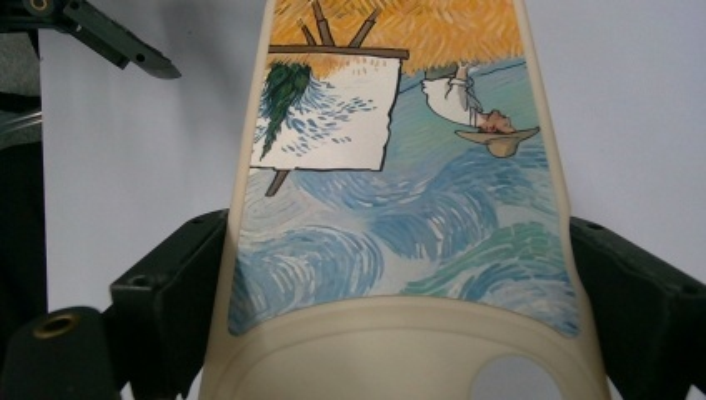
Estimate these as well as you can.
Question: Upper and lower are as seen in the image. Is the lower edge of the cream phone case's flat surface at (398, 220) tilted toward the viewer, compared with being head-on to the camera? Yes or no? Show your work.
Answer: Normal (right, down, forward): [-0.03, -0.33, -0.94]
Result: yes

